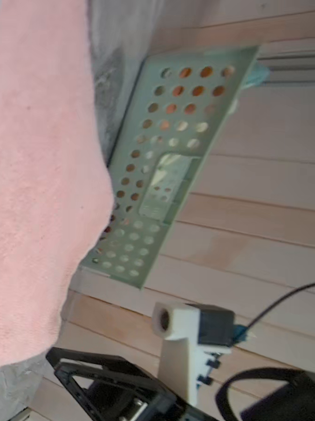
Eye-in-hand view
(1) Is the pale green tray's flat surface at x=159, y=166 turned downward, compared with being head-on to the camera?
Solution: yes
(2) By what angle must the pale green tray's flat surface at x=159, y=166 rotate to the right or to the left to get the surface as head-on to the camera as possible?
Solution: turn it 14° to the right
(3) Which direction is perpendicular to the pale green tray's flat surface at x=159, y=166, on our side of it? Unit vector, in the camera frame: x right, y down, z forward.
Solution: x=-0.23, y=0.24, z=-0.94
